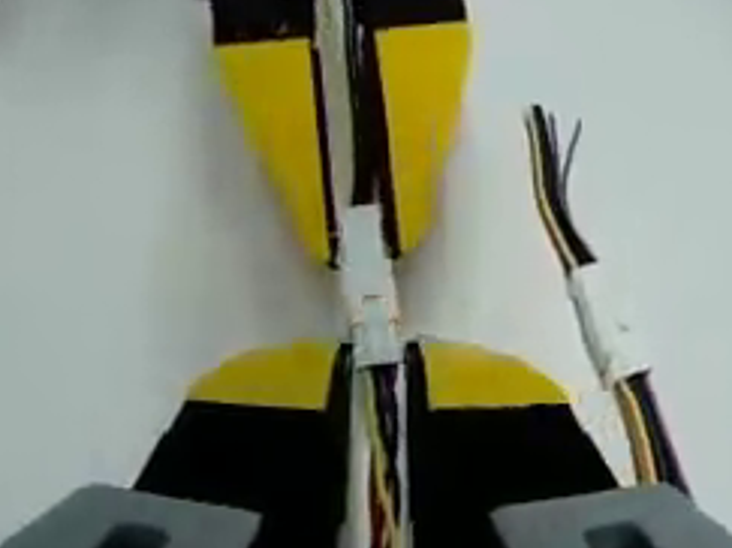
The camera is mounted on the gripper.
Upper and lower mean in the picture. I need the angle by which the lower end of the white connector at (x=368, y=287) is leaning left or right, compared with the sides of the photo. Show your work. Ends: lower (x=381, y=366); upper (x=355, y=208)
Result: 9° right
